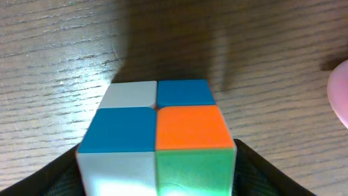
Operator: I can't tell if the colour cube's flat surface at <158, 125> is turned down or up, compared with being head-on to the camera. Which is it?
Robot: Up
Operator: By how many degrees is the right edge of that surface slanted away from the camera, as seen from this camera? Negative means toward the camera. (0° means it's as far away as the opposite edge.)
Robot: -4
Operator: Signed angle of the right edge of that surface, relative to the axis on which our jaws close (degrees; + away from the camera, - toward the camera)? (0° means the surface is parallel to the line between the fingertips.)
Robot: -2
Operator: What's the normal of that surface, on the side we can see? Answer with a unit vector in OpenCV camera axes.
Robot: [-0.01, -0.87, -0.50]
